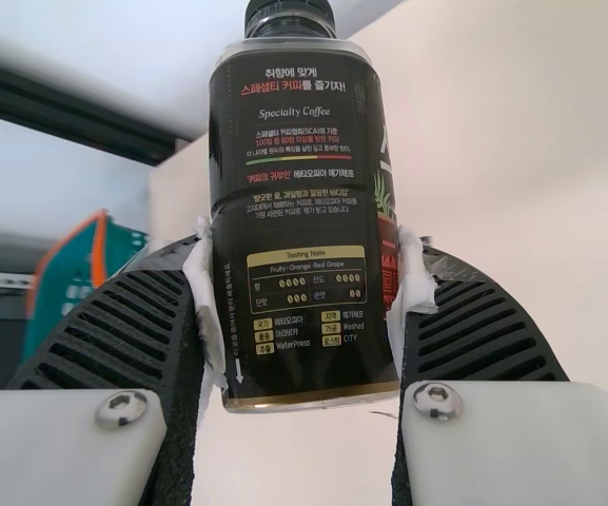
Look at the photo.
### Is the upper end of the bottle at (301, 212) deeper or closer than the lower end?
deeper

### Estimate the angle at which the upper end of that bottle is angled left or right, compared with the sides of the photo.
left by 3 degrees

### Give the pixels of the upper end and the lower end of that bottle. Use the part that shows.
(291, 0) and (311, 408)

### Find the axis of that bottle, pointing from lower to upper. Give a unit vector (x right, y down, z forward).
(-0.05, -0.99, 0.16)

